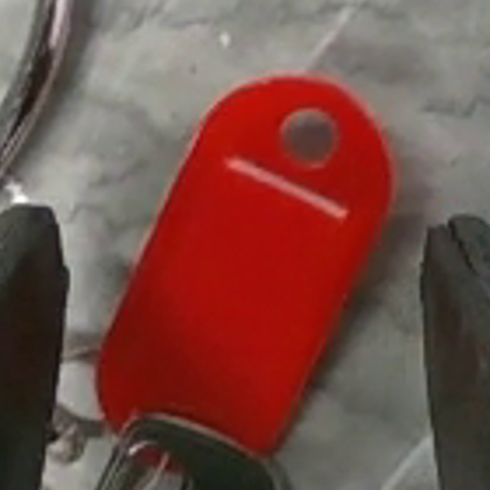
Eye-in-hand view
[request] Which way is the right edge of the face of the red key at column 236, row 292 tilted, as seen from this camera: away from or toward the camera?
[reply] toward the camera
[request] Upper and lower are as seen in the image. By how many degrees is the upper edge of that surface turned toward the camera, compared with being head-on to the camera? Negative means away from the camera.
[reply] 14
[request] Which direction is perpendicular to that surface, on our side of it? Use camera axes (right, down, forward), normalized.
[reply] (-0.23, 0.20, -0.95)
